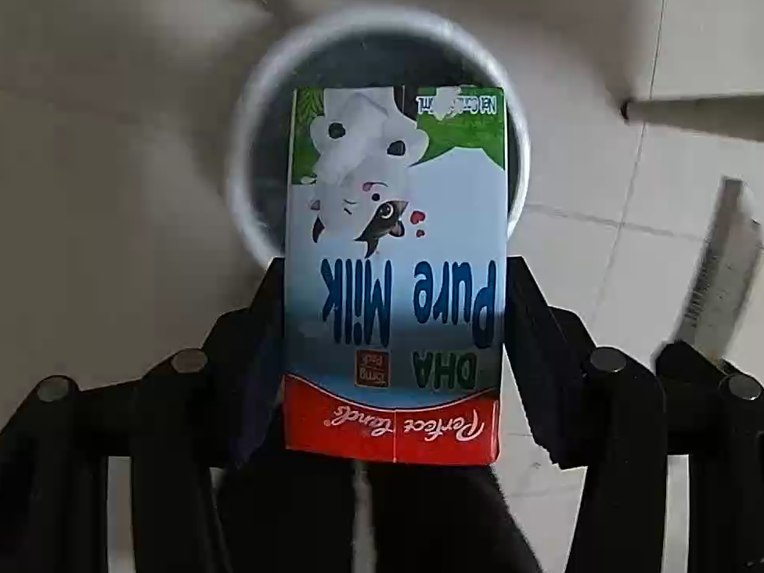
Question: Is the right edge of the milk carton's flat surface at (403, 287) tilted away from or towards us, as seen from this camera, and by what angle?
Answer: towards us by 2 degrees

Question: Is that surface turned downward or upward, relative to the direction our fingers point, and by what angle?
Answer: upward by 26 degrees

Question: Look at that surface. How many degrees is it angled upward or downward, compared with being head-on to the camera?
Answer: downward by 6 degrees

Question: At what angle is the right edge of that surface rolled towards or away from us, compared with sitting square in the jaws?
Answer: towards us by 3 degrees

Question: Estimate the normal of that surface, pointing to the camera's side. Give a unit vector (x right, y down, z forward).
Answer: [-0.08, 0.11, -0.99]

